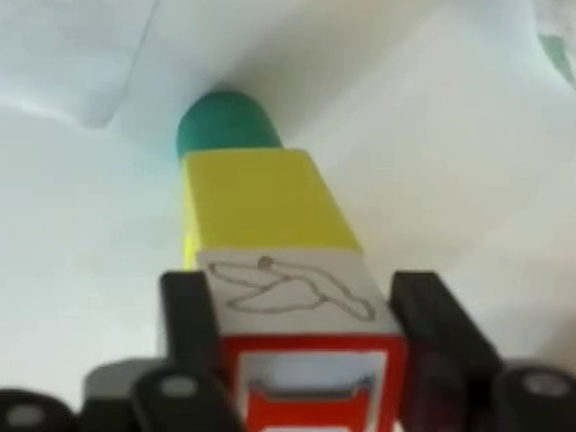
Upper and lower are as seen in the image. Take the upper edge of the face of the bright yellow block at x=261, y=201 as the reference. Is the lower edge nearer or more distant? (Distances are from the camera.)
nearer
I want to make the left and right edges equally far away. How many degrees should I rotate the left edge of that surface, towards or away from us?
turn it 1° away from us
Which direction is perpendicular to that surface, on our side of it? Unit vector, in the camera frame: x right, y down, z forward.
(0.02, -0.92, -0.39)
